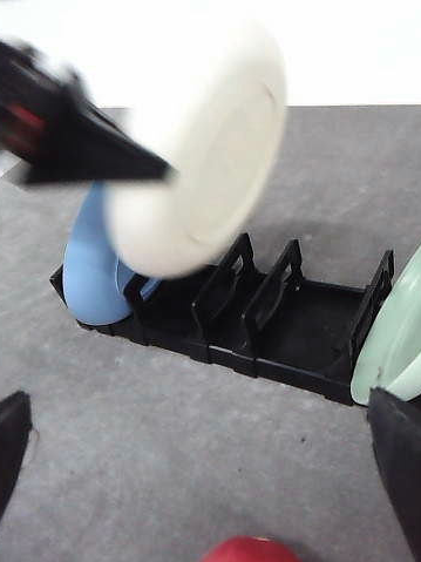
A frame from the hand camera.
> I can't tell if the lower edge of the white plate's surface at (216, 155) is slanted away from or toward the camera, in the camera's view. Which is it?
away from the camera
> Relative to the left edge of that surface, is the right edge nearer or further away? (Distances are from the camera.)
further away
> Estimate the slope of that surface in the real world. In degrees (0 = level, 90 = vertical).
75°
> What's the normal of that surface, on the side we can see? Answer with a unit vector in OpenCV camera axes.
(0.76, 0.46, -0.45)
